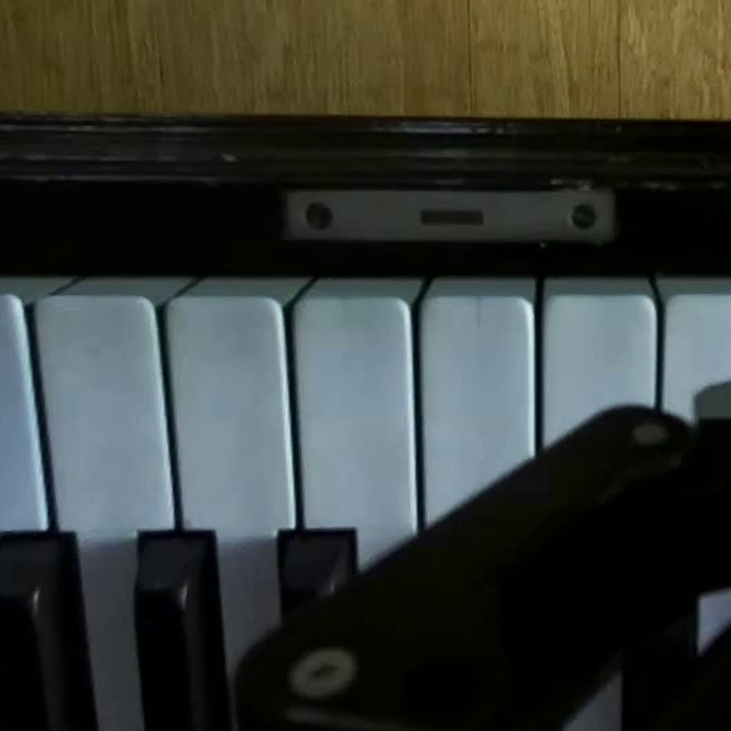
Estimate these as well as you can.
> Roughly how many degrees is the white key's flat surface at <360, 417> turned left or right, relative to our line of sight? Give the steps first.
Normal (right, down, forward): (-0.17, 0.31, -0.93)
Result: Left by 11°.
